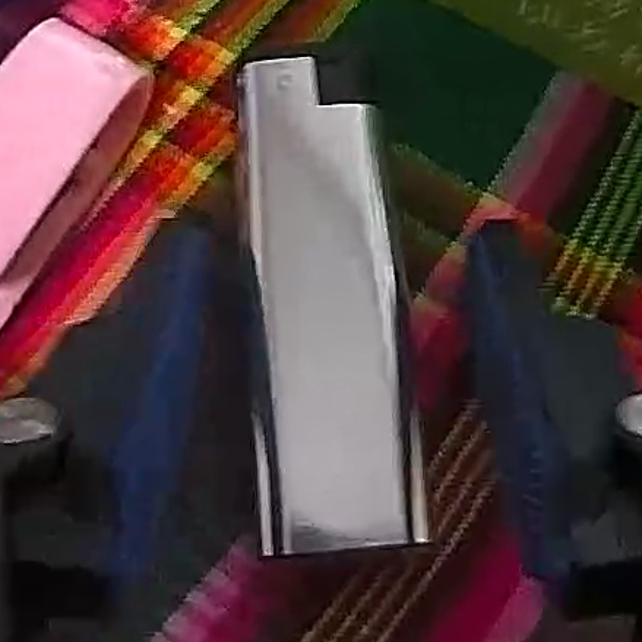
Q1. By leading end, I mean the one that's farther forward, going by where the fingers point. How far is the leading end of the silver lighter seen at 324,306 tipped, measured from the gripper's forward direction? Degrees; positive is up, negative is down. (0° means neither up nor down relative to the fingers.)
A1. 40

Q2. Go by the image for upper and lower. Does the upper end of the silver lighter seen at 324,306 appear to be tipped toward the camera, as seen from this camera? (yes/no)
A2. No

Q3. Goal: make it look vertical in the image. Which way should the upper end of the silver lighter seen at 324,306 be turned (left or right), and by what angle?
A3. Turn it right by 4 deg

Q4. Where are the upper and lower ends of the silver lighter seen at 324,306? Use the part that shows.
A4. 306,54 and 343,556

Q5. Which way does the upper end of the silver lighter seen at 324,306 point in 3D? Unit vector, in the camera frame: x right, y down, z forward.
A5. [-0.07, -0.96, 0.28]

